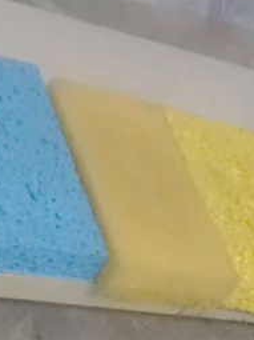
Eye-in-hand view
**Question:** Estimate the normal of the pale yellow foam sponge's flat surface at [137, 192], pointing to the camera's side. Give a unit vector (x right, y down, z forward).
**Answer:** [0.50, -0.68, -0.54]

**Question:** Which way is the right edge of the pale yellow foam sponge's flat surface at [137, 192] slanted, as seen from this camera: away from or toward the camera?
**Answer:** Away.

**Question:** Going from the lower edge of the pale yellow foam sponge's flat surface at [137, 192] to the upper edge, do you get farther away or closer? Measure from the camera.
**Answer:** Farther away.

